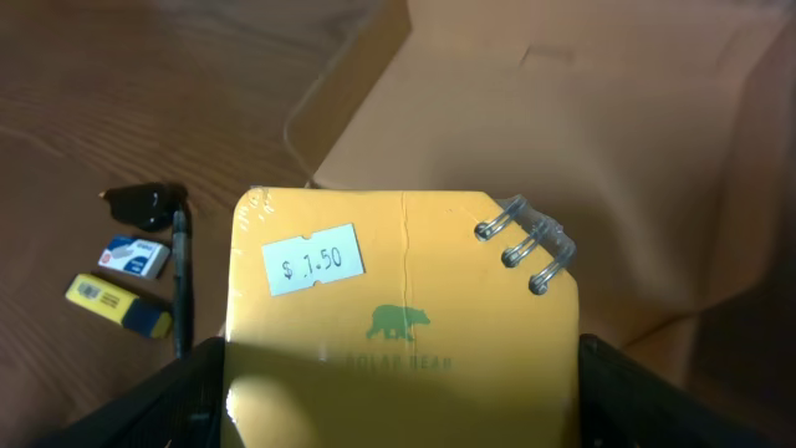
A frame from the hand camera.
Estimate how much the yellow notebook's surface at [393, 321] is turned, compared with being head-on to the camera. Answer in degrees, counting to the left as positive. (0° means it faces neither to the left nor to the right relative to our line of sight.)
0

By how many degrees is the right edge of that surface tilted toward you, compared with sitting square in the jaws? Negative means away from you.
0

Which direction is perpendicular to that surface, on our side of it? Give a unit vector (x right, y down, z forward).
(0.01, -0.23, -0.97)

